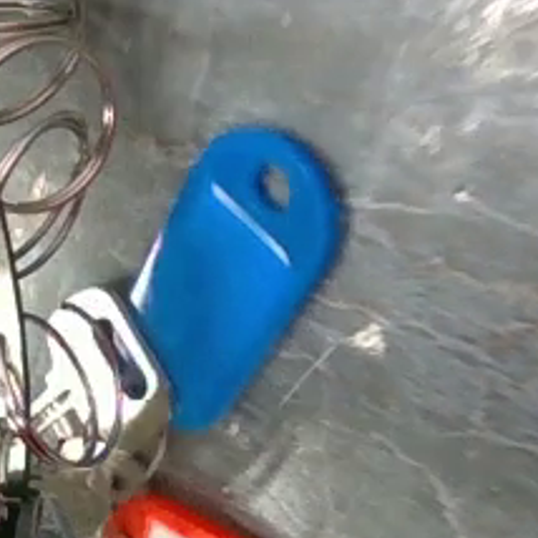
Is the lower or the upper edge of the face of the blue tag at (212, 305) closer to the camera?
upper
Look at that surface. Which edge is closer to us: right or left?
right
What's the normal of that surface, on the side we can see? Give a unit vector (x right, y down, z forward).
x=-0.56, y=0.30, z=-0.78
